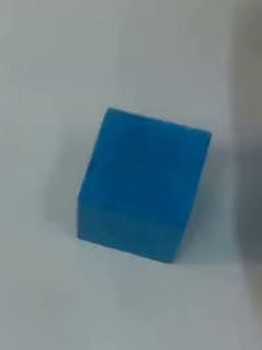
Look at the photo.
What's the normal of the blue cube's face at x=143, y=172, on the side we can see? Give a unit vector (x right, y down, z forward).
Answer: (0.06, -0.42, -0.90)
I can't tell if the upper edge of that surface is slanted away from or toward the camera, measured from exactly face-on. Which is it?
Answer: away from the camera
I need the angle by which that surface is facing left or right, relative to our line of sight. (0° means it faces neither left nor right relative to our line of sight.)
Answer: right by 4 degrees
